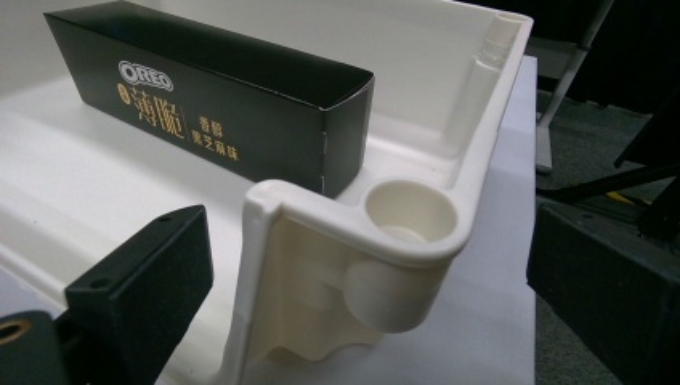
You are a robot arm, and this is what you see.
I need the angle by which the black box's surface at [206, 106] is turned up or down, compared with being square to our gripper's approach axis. down by 21°
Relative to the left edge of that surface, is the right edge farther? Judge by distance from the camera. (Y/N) N
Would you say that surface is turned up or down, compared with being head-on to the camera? down
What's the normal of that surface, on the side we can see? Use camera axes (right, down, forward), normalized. x=-0.49, y=0.54, z=-0.68
